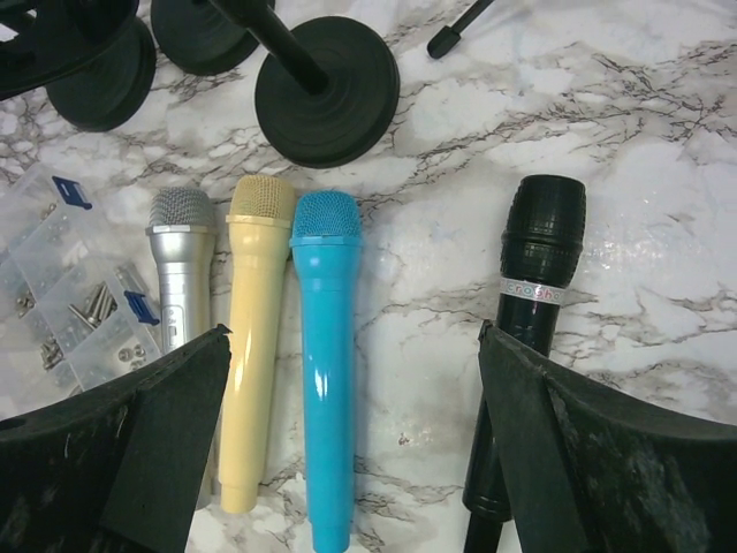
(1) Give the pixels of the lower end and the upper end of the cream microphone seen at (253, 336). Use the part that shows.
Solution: (241, 512) and (265, 175)
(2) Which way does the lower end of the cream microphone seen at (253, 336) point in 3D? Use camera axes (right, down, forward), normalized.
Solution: (-0.09, 0.99, 0.06)
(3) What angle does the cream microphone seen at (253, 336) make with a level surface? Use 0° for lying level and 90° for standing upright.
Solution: 5 deg
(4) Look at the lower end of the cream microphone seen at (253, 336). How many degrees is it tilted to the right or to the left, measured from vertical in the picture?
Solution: To the left by 4 deg
